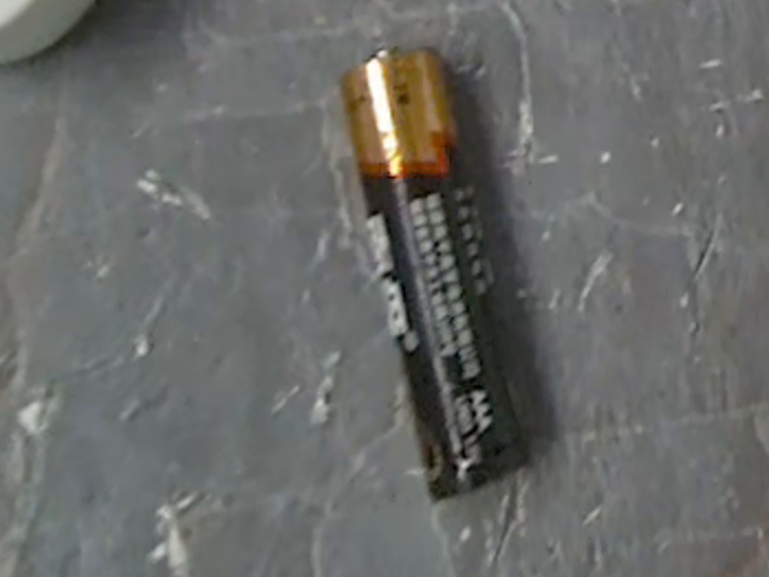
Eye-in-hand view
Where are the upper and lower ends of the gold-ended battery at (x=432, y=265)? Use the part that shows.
(x=386, y=53) and (x=481, y=486)
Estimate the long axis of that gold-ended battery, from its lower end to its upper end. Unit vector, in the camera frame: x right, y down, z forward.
(-0.27, -0.96, 0.07)
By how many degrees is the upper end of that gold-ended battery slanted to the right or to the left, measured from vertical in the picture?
12° left.
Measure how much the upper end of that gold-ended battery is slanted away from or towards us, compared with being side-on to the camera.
5° away.
